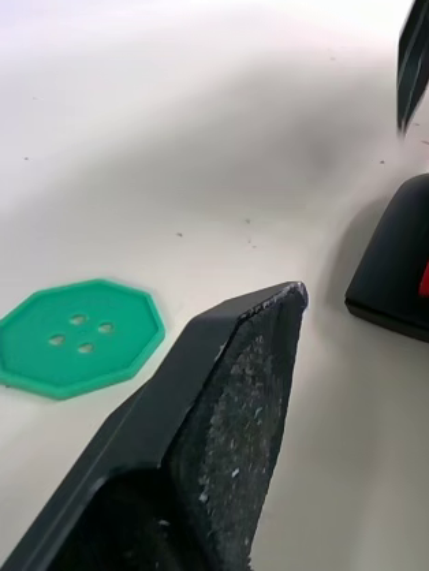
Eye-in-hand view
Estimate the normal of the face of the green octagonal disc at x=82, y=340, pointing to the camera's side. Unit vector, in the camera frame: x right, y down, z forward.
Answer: [-0.01, -0.74, -0.67]
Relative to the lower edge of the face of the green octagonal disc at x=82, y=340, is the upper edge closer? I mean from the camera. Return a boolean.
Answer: False
